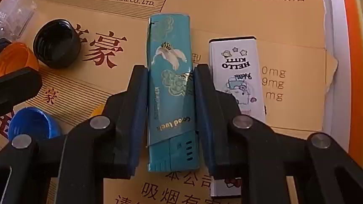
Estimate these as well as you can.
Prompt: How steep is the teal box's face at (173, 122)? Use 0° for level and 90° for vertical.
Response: 13 degrees

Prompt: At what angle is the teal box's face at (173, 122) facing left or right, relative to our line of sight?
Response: 1 degree right

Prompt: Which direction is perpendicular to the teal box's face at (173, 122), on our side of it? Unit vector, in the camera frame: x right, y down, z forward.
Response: (0.04, -0.16, -0.99)

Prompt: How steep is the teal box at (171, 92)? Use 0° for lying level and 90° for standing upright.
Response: 7 degrees

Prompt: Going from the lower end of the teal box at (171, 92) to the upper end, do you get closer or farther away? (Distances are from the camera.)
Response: farther away

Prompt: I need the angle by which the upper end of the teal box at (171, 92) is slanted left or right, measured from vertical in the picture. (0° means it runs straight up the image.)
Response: 3 degrees left

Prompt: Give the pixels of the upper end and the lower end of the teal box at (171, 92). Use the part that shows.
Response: (167, 13) and (175, 171)

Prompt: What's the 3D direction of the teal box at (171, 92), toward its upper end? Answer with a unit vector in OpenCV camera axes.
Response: (-0.06, -0.98, 0.21)

